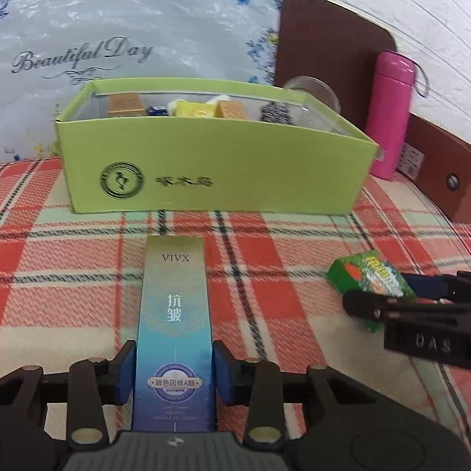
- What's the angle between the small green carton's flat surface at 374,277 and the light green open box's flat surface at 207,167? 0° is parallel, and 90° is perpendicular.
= 88°.
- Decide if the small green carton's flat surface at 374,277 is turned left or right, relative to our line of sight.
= Right.
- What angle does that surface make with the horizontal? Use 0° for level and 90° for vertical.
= 1°.
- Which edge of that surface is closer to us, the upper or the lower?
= Lower.
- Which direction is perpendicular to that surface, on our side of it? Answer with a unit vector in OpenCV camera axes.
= x=0.18, y=-0.76, z=-0.63
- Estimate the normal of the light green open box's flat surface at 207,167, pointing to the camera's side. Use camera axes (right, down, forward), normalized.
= x=0.21, y=0.68, z=-0.71
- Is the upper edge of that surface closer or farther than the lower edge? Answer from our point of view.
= Closer.
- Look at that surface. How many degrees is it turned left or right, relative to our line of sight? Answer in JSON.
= {"direction": "right", "degrees": 10}
